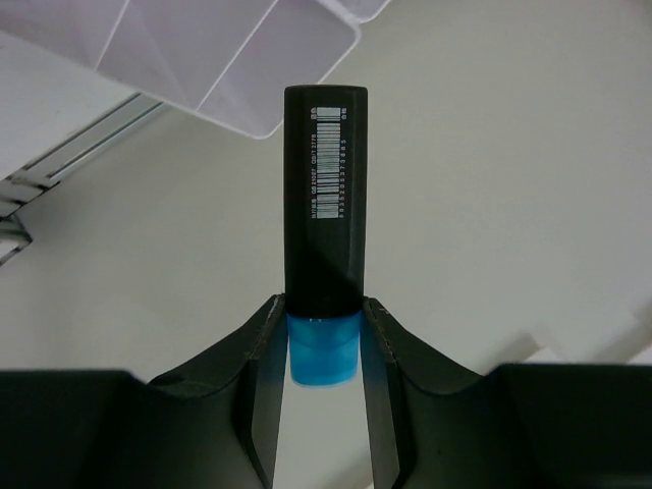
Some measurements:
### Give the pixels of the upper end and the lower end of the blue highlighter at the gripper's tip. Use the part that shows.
[329, 86] and [321, 386]

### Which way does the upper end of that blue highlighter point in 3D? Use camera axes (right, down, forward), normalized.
[0.03, -0.94, -0.33]

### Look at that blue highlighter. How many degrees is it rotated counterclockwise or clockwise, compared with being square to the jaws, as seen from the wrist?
CW by 2 degrees

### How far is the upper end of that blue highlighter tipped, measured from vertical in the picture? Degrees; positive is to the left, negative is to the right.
-2

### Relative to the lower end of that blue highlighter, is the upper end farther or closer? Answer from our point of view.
Closer

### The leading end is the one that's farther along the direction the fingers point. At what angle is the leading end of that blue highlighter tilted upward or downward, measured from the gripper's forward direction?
Up by 60 degrees

